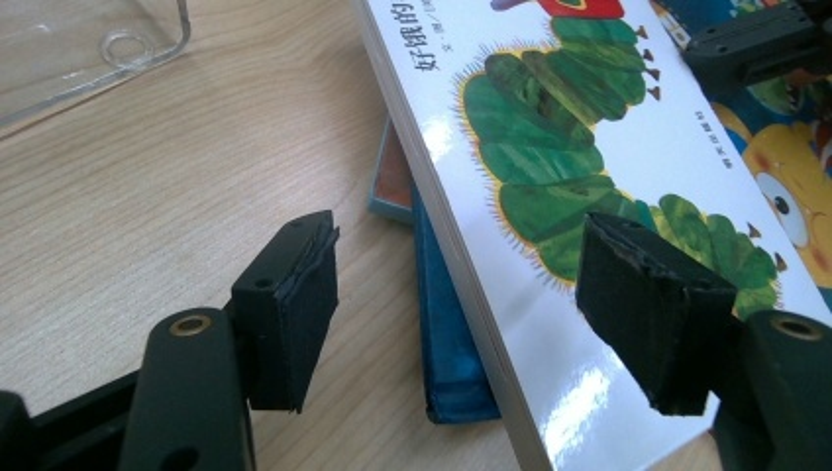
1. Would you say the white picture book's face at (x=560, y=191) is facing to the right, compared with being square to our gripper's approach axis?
yes
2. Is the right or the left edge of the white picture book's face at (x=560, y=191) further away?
right
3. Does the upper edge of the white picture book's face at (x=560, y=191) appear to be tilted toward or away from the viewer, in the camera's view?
away
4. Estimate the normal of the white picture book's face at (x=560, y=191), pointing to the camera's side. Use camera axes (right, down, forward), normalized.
(0.29, -0.33, -0.90)
